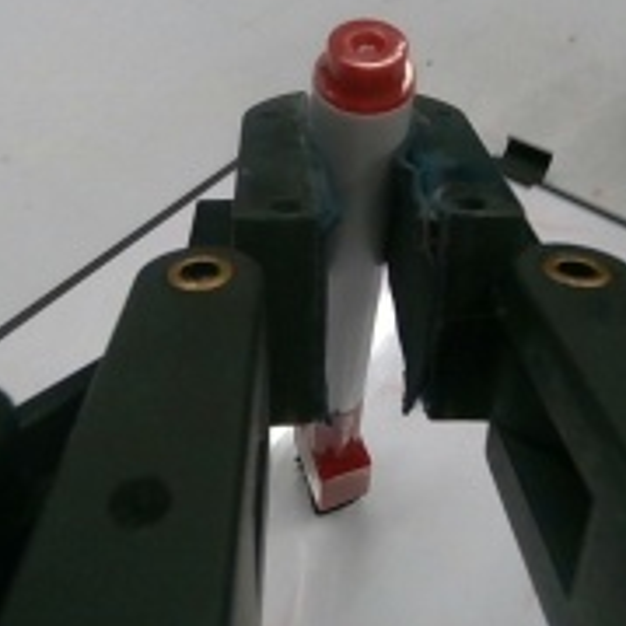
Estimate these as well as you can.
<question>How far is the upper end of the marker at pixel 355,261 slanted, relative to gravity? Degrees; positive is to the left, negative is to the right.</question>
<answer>2</answer>
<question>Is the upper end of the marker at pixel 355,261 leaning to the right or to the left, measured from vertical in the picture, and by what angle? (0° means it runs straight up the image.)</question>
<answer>4° to the right</answer>
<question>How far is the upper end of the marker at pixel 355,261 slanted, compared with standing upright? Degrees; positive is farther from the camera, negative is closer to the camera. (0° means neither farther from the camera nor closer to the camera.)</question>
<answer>7</answer>
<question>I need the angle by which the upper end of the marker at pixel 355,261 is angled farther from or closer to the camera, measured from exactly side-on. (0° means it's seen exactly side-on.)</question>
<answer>44° closer to the camera</answer>
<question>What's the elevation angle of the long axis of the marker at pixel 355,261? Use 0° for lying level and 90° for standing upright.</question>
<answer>83°</answer>
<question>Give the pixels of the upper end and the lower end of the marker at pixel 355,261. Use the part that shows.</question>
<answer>372,22 and 336,510</answer>
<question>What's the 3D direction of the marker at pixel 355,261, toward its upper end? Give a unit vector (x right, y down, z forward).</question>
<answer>(0.03, -0.73, -0.69)</answer>
